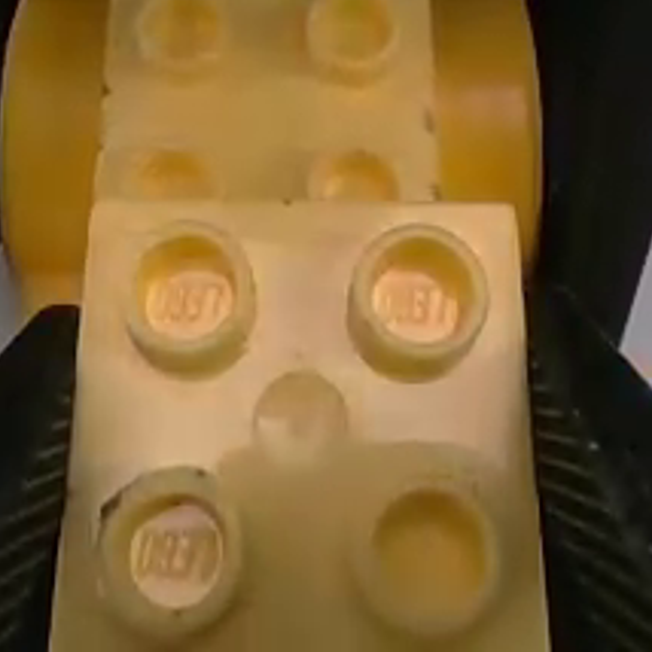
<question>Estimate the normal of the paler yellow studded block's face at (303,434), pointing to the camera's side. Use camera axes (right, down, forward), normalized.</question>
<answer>x=0.04, y=-0.18, z=-0.98</answer>
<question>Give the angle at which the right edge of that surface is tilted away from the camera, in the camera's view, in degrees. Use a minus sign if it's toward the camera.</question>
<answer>1</answer>
